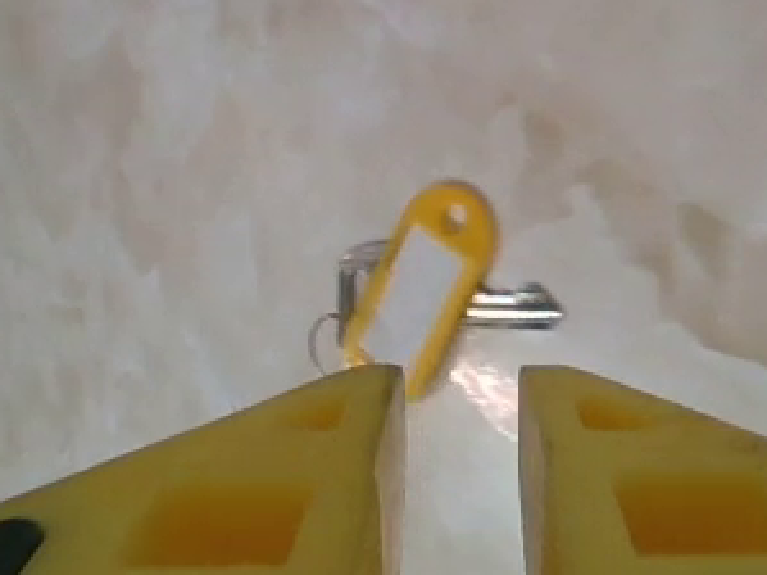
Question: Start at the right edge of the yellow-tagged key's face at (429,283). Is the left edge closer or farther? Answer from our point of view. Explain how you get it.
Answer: Normal (right, down, forward): x=-0.63, y=0.04, z=-0.77
Result: farther

